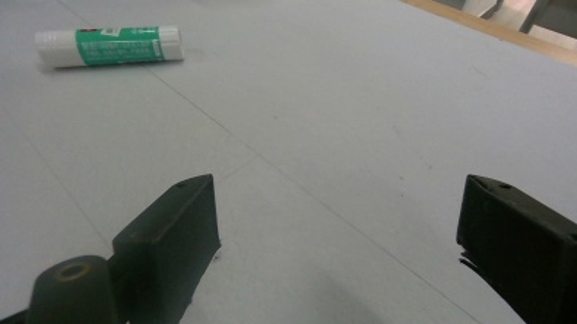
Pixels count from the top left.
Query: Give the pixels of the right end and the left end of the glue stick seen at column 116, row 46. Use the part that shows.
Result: column 181, row 44 and column 37, row 48
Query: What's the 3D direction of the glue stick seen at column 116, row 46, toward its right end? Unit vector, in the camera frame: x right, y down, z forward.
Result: [0.98, -0.12, 0.18]
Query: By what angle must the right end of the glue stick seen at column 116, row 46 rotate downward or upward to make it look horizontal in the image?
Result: turn it downward by 2°
